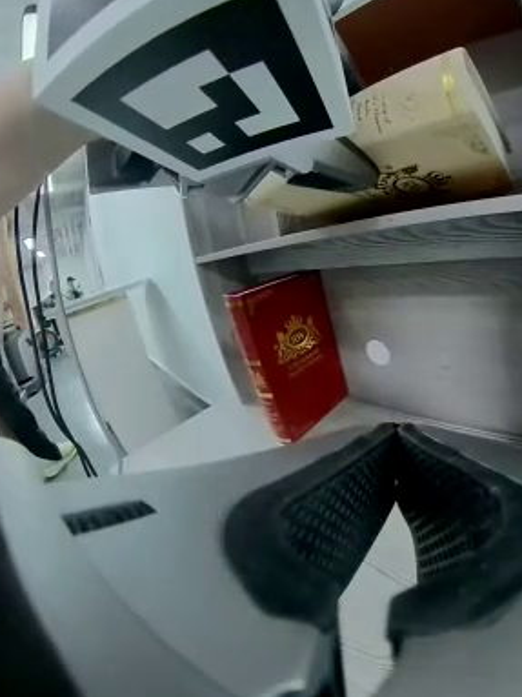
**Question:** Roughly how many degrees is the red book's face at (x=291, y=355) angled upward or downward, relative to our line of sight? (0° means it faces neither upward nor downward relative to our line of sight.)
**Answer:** 9° down

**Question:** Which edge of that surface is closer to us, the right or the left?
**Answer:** left

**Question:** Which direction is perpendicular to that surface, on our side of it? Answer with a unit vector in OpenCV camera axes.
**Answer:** [0.53, 0.11, -0.84]

